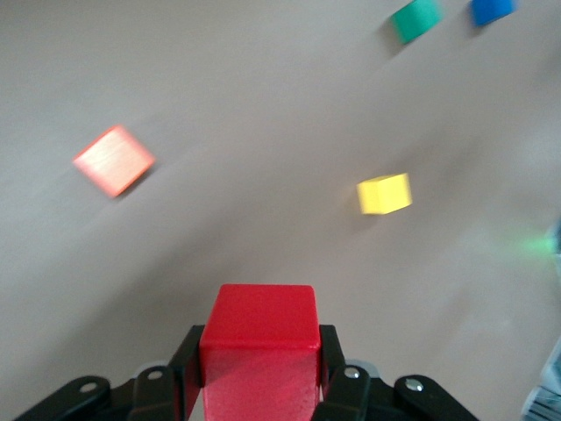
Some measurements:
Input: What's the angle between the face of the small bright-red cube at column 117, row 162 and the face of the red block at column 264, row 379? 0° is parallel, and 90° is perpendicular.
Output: 26°
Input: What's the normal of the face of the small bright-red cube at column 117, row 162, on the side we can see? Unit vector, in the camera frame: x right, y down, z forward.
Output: [0.39, 0.06, -0.92]
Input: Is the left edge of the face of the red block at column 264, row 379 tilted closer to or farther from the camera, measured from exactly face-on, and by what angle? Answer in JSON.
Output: {"direction": "farther", "degrees": 5}
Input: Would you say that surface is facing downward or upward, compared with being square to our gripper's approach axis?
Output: Down
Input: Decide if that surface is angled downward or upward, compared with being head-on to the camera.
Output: Down
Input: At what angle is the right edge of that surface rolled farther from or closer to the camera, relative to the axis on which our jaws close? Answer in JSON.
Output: {"direction": "closer", "degrees": 1}
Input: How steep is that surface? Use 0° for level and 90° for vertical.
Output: 30°
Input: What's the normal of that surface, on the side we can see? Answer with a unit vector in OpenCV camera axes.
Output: [-0.02, 0.22, -0.98]
